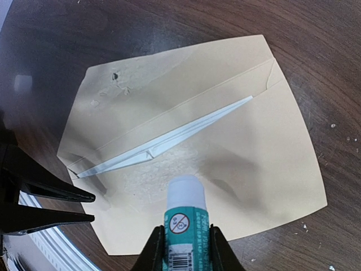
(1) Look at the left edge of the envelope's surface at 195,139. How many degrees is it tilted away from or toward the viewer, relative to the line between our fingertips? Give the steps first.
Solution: Normal (right, down, forward): x=-0.34, y=0.08, z=-0.94
Line between the fingertips: x=1.00, y=-0.02, z=-0.03
Result: Away from the viewer by 19 degrees
